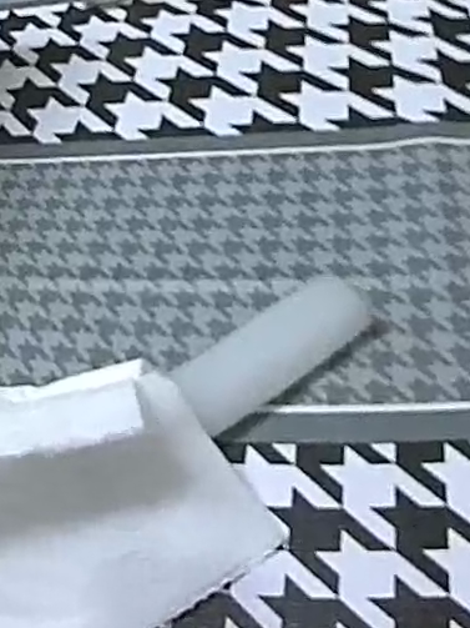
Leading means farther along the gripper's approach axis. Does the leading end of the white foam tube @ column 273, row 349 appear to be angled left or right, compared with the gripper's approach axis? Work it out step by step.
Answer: Ends: right column 357, row 290; left column 189, row 407
Axis, left to right (right, down, forward): (0.81, -0.55, 0.21)
Fingers: (0.05, -0.48, 0.87)
Result: Right.
